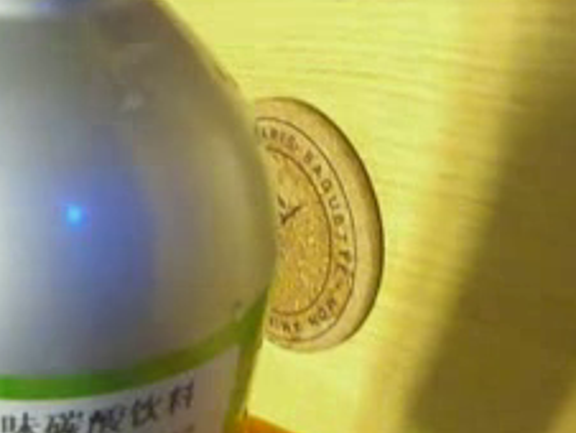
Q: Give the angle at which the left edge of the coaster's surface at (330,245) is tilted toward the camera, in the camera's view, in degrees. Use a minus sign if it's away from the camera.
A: -48
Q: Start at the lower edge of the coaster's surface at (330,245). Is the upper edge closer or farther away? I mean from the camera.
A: Closer.
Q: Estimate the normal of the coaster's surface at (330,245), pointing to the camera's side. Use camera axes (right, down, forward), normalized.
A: (-0.76, 0.15, -0.63)
